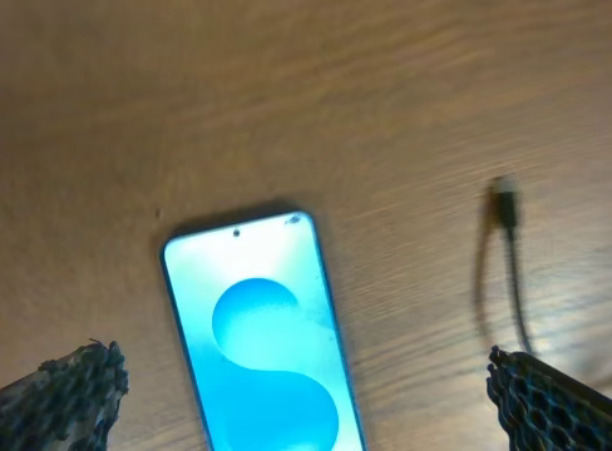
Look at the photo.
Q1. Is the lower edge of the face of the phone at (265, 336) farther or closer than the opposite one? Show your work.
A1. Normal (right, down, forward): x=0.03, y=0.08, z=-1.00
Result: Farther.

